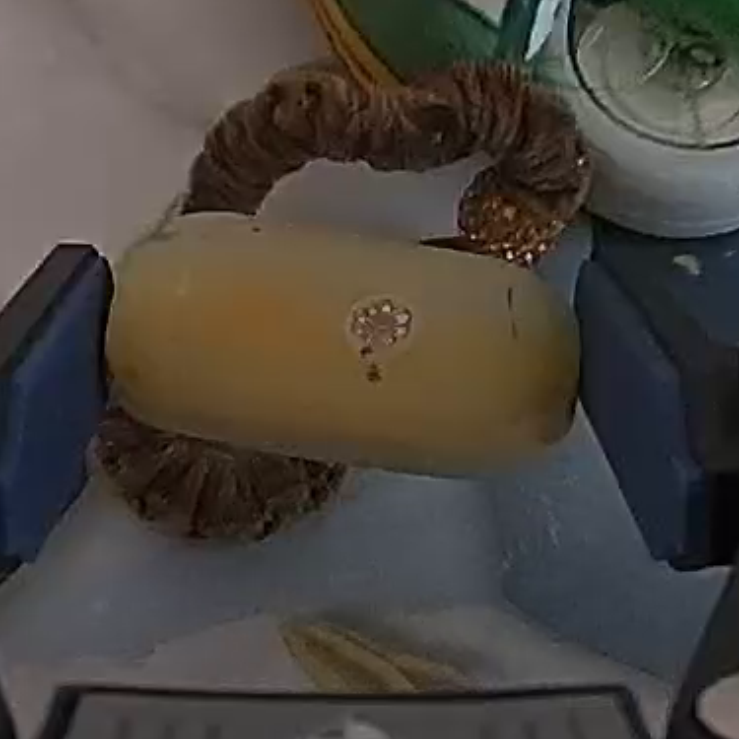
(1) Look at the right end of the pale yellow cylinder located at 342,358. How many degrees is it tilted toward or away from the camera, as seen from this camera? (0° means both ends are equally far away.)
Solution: Toward by 6°
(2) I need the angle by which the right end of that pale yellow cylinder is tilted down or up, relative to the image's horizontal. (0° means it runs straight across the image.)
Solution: Down by 8°
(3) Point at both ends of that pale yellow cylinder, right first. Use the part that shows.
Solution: 576,386 and 108,322
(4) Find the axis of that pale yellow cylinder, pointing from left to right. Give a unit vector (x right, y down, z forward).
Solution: [0.99, 0.14, -0.09]
